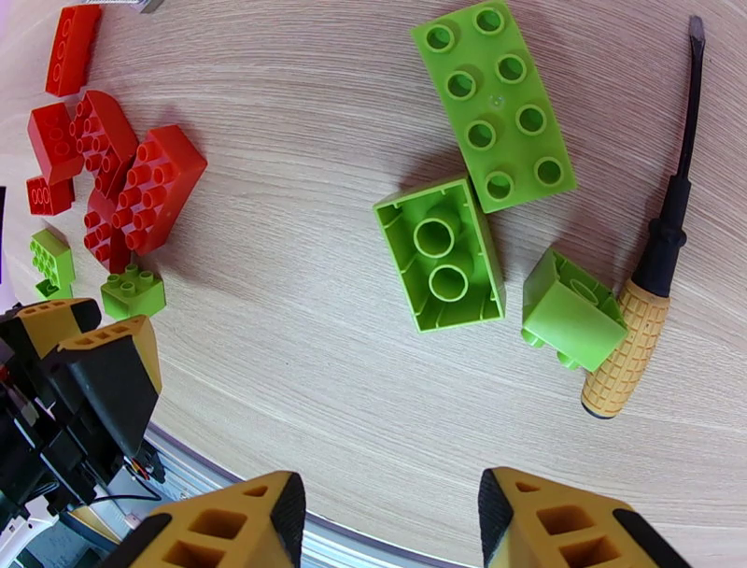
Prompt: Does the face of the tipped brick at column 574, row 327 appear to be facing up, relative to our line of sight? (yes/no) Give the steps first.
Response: Normal (right, down, forward): [-0.35, 0.40, -0.85]
Result: No.

